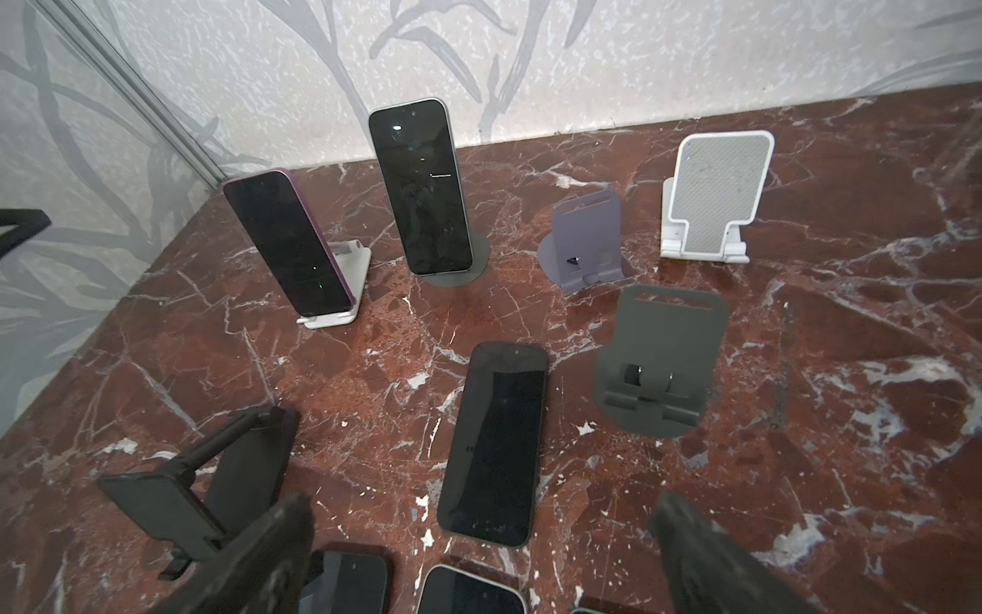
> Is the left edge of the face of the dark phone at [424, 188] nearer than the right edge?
no
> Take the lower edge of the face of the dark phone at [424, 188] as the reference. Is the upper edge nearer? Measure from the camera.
yes
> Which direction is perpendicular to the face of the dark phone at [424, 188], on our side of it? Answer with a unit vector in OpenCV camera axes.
[-0.13, 0.52, -0.85]
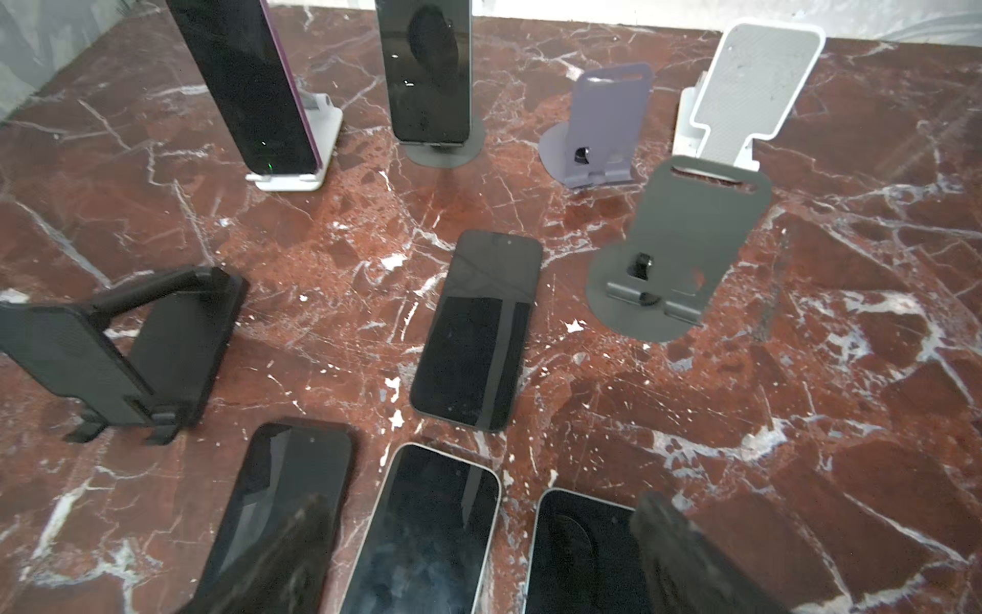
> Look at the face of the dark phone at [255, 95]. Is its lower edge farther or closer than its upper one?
farther
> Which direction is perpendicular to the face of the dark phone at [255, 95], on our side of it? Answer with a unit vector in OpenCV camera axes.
[-0.04, 0.71, -0.70]
